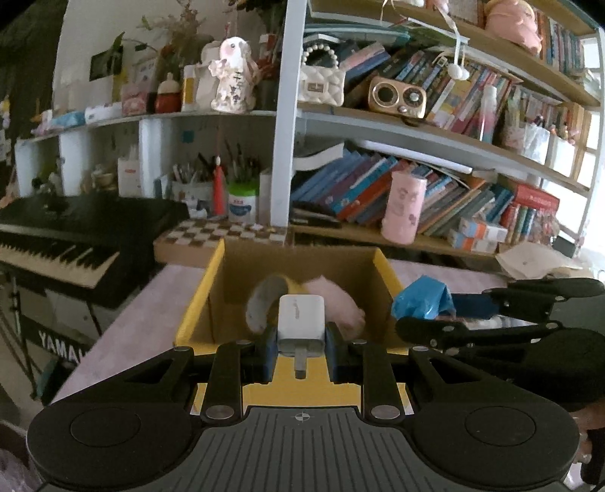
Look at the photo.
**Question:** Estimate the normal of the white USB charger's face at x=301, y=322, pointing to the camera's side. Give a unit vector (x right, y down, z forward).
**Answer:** [-0.02, -0.78, -0.63]

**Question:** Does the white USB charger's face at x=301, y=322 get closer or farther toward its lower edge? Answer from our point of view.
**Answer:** closer

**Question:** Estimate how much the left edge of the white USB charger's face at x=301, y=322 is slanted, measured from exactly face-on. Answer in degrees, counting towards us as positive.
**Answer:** -1

